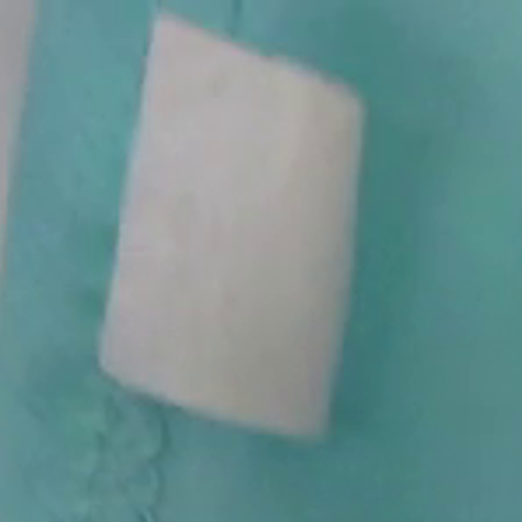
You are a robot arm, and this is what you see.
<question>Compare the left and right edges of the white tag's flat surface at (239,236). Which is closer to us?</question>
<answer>right</answer>
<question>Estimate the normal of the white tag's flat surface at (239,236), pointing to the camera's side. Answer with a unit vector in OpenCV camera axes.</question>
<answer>[-0.29, 0.03, -0.96]</answer>
